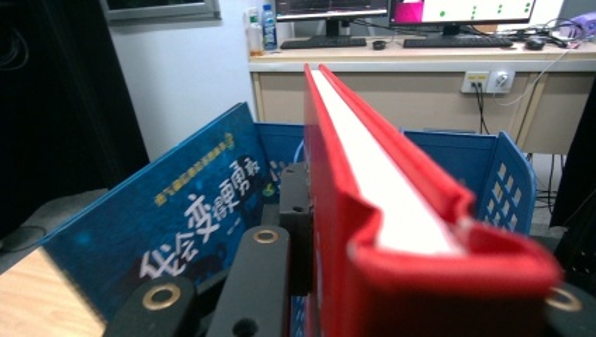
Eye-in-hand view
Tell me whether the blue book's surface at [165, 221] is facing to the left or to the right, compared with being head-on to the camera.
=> Right
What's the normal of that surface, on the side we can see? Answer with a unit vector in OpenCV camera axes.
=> (0.91, -0.09, -0.40)
